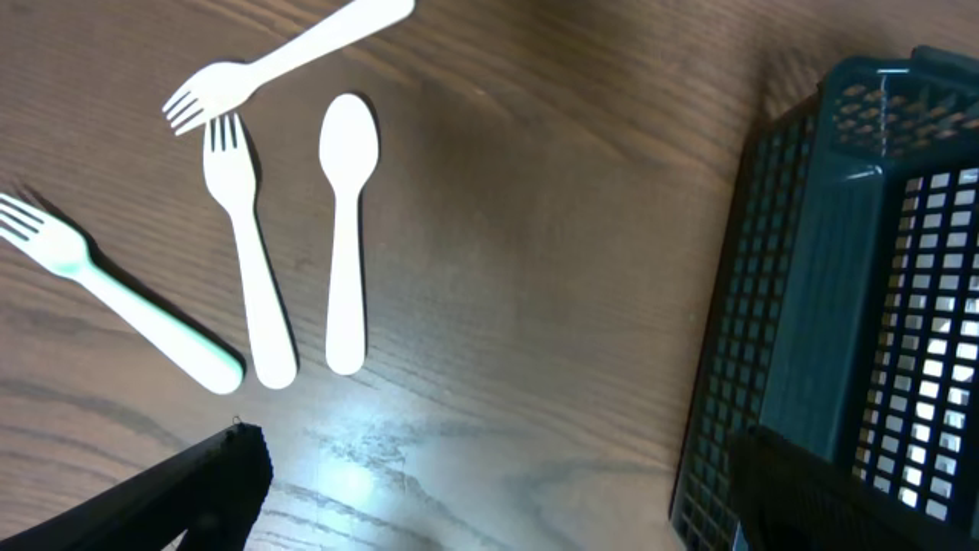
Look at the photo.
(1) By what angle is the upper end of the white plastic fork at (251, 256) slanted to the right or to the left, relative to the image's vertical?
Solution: Left by 14°.
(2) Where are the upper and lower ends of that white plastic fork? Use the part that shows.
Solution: (217, 115) and (284, 387)
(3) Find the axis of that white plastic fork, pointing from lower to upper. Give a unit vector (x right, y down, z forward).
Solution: x=-0.22, y=-0.97, z=-0.04
